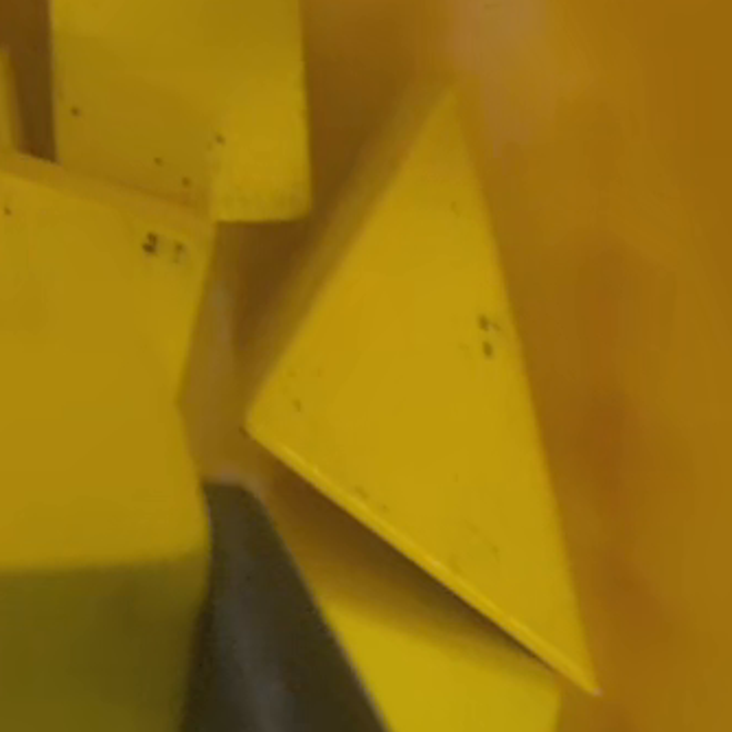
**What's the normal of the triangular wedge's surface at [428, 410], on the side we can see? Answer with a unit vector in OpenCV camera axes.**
[0.09, 0.26, -0.96]

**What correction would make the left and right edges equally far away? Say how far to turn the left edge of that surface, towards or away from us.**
Turn it 7° away from us

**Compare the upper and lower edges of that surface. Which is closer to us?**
Upper

